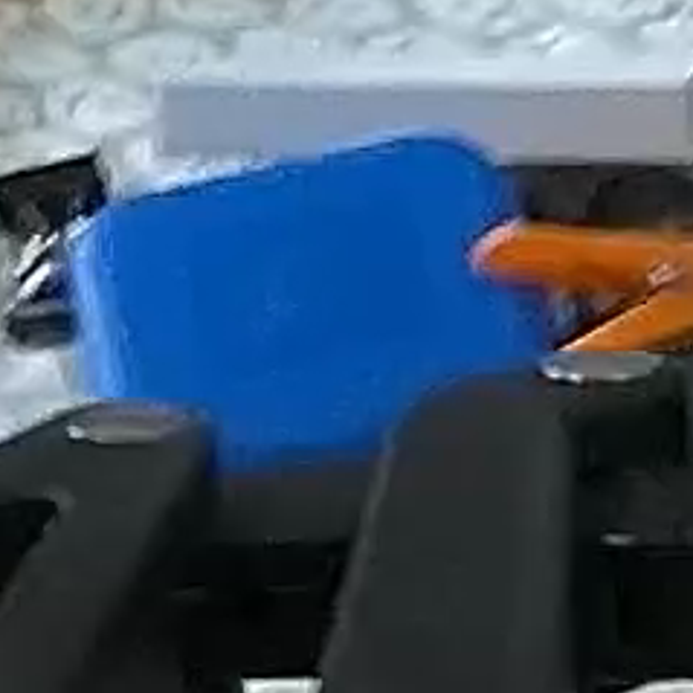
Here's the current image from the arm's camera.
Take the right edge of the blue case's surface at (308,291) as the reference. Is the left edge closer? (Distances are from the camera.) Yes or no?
No
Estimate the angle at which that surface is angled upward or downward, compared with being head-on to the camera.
37° upward
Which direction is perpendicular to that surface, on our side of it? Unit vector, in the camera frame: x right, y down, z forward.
x=-0.11, y=-0.58, z=-0.81
